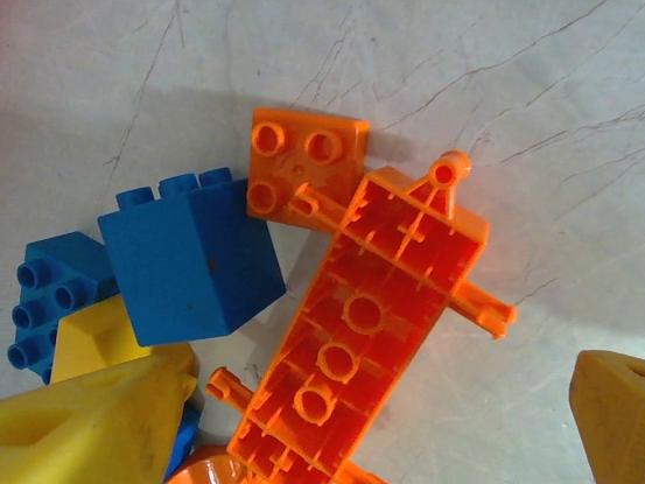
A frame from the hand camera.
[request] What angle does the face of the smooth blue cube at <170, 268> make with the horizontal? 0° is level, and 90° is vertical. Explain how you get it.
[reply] Normal (right, down, forward): [-0.39, 0.26, -0.88]
Up: [-0.40, 0.25, -0.88]
Result: 1°
